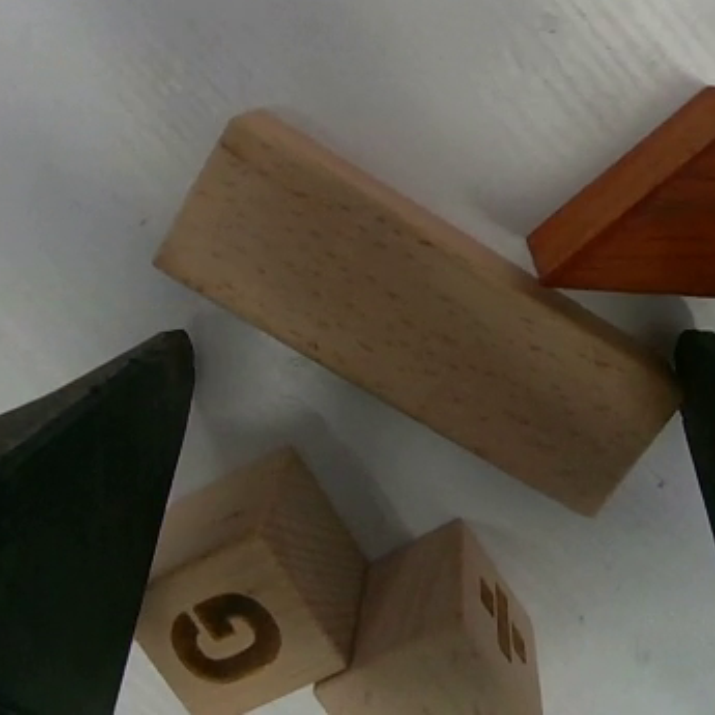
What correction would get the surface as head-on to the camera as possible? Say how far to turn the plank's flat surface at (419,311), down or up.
turn it up by 18°

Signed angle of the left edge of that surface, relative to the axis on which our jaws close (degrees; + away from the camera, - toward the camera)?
0

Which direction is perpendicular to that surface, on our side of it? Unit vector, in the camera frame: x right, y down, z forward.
x=-0.11, y=0.36, z=-0.93

